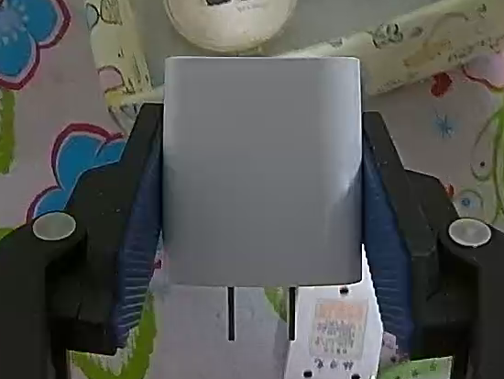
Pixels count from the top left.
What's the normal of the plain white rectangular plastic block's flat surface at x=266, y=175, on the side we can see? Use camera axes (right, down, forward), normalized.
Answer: x=0.01, y=0.10, z=-1.00
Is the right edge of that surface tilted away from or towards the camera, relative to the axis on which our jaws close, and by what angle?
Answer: 0 degrees
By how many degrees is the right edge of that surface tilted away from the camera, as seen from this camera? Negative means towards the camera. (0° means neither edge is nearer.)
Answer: 2
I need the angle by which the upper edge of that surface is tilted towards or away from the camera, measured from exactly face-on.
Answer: towards by 4 degrees
